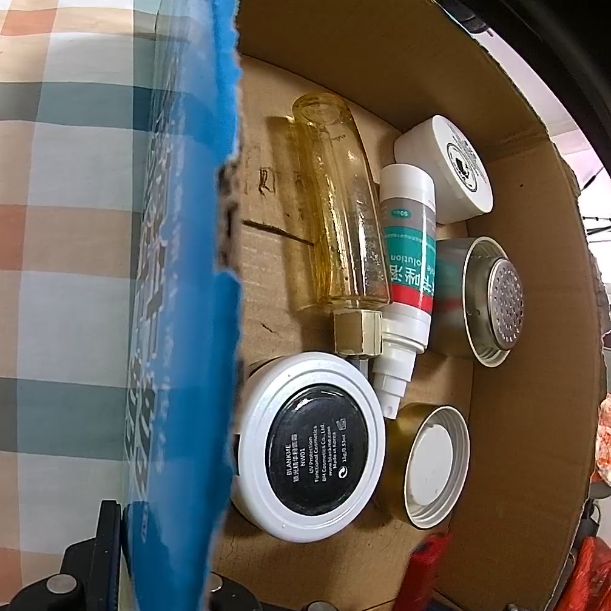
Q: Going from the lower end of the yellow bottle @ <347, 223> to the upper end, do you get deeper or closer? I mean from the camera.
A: deeper
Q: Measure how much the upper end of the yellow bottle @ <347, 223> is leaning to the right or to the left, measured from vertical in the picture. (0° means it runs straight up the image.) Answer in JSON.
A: {"direction": "left", "degrees": 9}
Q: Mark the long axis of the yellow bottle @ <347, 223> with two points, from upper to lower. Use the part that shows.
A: <315, 92> and <358, 357>
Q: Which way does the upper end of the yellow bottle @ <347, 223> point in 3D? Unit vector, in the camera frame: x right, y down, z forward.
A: x=-0.02, y=-0.99, z=0.16
